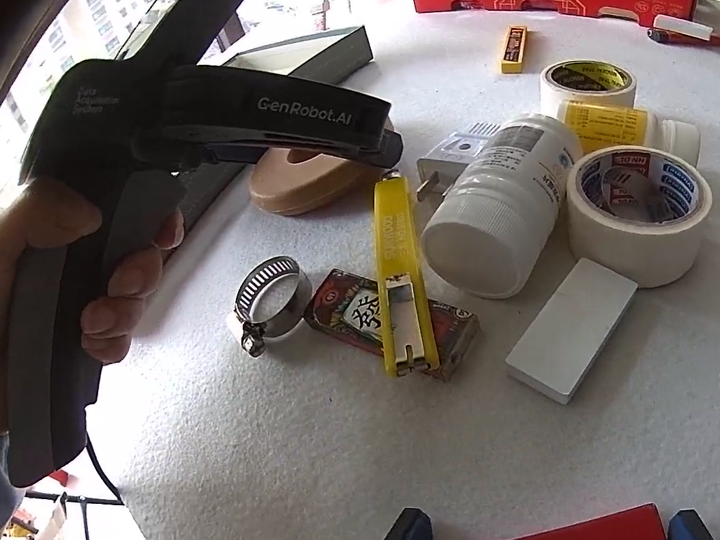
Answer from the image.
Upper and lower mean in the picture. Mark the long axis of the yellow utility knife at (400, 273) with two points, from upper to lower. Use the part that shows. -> (392, 173) and (413, 373)
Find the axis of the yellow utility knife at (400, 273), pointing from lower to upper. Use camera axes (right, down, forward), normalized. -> [-0.03, -0.69, 0.73]
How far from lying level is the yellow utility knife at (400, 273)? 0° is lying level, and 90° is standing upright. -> 4 deg
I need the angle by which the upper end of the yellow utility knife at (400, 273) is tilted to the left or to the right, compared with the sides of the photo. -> to the left by 6 deg
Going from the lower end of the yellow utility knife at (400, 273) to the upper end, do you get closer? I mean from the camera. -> no
